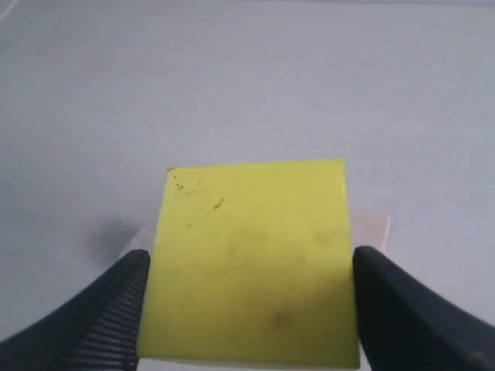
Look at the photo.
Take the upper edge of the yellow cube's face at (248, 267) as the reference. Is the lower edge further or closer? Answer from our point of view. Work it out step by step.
Normal (right, down, forward): x=-0.21, y=-0.48, z=-0.85
Result: closer
